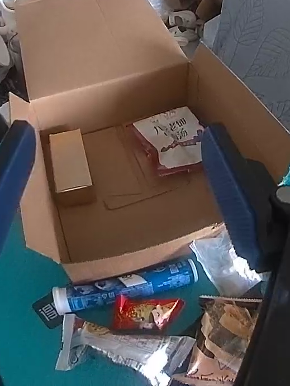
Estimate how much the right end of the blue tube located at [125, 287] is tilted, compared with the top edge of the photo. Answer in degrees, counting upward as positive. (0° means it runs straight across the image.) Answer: 13
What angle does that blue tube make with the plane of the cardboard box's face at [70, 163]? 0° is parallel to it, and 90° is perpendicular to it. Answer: 1 degree
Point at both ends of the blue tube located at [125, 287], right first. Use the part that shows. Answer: [197, 267] and [53, 301]
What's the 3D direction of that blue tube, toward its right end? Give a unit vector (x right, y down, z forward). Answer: [0.96, -0.25, 0.13]
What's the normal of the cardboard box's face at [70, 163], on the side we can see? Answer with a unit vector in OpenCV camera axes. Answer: [-0.05, -0.55, -0.84]
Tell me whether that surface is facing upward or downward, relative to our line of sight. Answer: Upward
